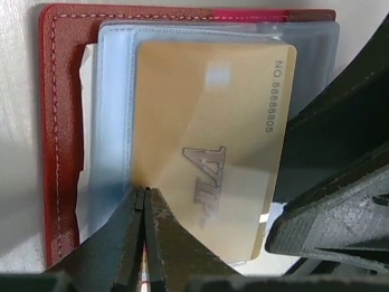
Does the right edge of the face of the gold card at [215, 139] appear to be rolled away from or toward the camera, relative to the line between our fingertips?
Away.
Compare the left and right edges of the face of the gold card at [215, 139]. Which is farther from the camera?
Right.
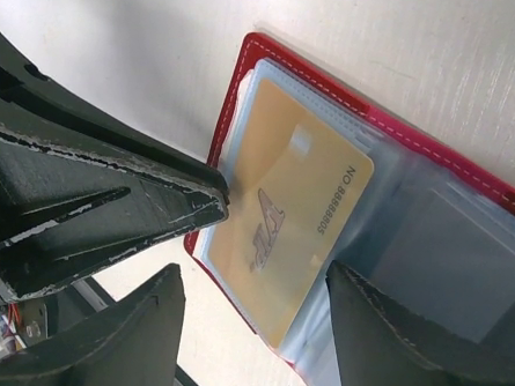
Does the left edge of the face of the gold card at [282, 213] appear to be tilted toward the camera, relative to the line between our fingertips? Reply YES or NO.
NO
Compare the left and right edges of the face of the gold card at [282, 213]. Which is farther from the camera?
Left.
